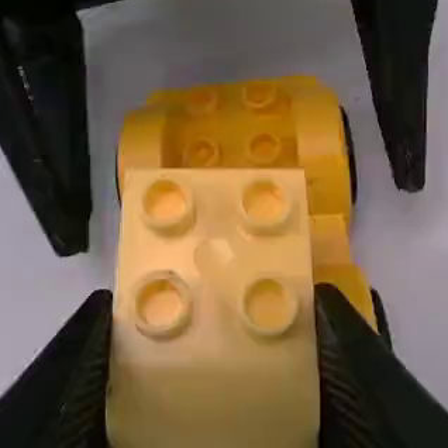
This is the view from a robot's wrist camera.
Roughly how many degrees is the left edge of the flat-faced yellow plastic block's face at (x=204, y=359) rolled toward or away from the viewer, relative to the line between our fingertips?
Toward by 1 deg.
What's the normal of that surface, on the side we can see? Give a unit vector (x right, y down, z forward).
[0.02, -0.22, -0.98]
